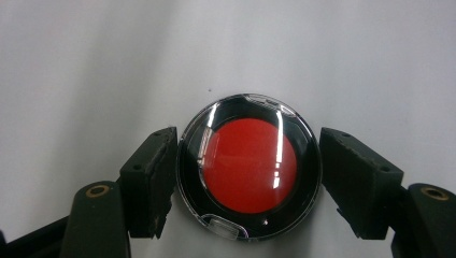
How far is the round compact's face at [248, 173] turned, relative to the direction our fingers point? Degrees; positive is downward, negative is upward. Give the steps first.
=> Normal (right, down, forward): [0.01, -0.24, -0.97]
Fingers: [0.00, -0.30, 0.95]
Result: -32
